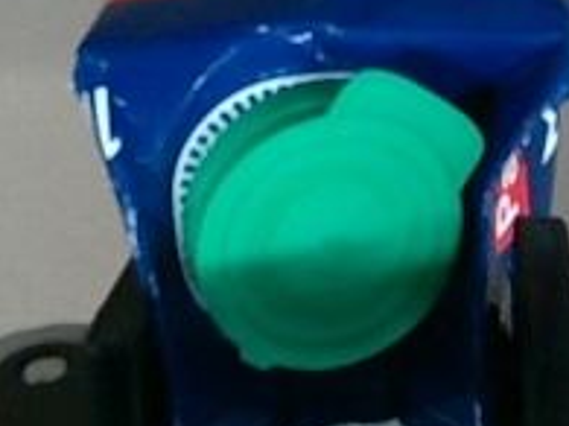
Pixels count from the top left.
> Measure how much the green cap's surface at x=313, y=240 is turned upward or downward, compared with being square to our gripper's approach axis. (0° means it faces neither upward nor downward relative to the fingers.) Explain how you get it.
Normal (right, down, forward): x=-0.02, y=0.38, z=-0.93
Fingers: x=0.12, y=-0.35, z=0.93
Result: 2 degrees down
